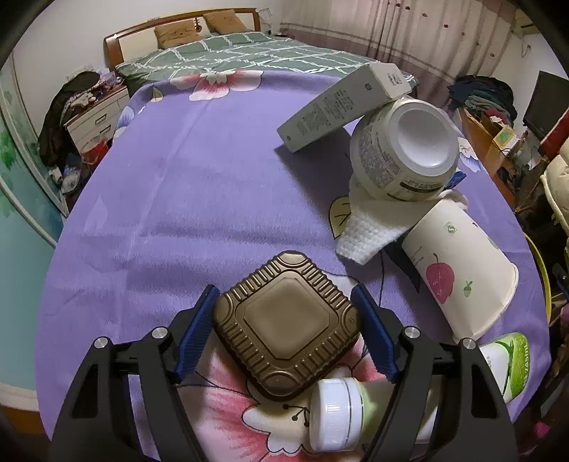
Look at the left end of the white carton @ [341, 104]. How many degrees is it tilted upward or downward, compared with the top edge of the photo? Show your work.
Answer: Ends: left [283, 142]; right [400, 71]
Result: 31 degrees downward.
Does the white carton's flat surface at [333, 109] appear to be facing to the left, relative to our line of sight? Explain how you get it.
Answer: Normal (right, down, forward): [-0.66, 0.60, -0.46]
Result: Yes.
